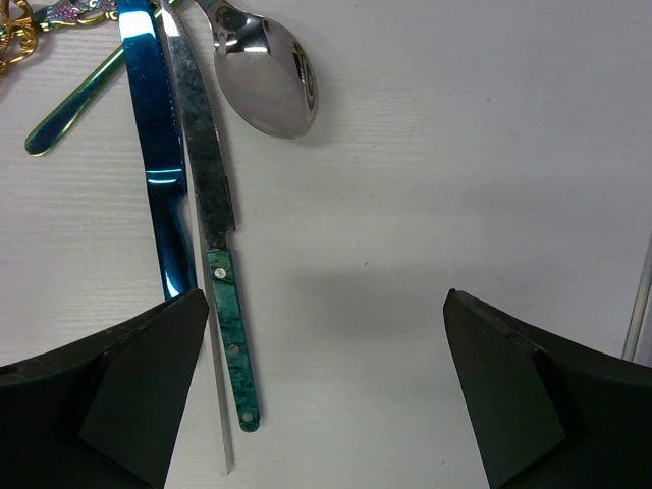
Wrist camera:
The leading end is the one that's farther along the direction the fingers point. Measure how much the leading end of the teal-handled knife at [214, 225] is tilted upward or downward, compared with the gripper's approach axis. 56° upward.
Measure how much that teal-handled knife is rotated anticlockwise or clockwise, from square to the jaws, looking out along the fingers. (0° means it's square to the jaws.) 6° anticlockwise.
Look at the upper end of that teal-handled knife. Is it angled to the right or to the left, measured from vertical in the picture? To the left.
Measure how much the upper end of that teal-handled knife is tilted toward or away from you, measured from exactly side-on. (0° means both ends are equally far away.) 14° toward me.
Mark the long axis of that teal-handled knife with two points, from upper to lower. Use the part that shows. [177, 0] and [250, 432]
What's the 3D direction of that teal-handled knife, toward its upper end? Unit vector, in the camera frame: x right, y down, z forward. x=-0.09, y=-0.96, z=-0.27
